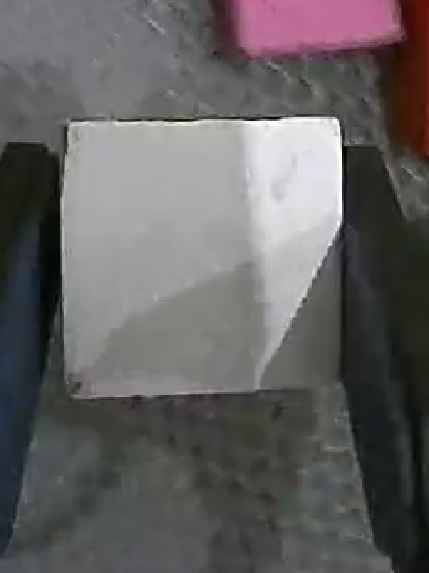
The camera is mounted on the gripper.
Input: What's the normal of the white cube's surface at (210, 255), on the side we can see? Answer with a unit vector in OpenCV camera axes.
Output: (0.06, 0.09, -0.99)
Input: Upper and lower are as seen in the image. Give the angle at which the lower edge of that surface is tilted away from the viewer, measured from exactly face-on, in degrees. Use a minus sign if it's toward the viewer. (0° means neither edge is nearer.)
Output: 3
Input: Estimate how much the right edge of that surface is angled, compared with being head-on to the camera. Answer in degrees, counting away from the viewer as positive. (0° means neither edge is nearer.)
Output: 3
